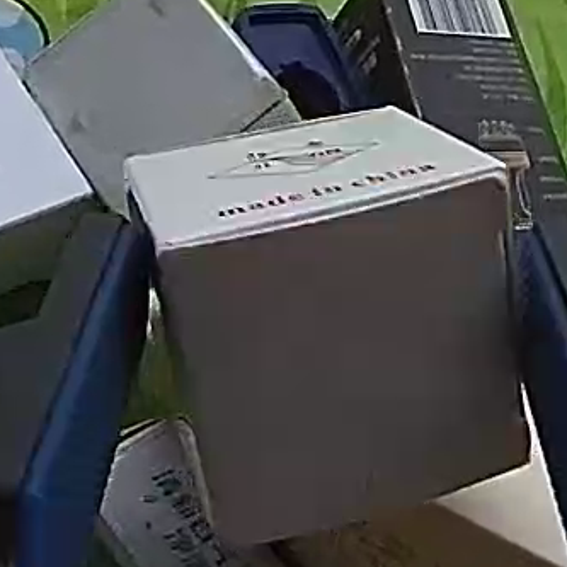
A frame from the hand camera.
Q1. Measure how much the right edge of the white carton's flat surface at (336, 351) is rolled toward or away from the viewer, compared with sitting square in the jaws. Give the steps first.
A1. Normal (right, down, forward): x=0.14, y=0.36, z=-0.92
Line between the fingertips: x=1.00, y=0.01, z=-0.02
Result: away by 10 degrees

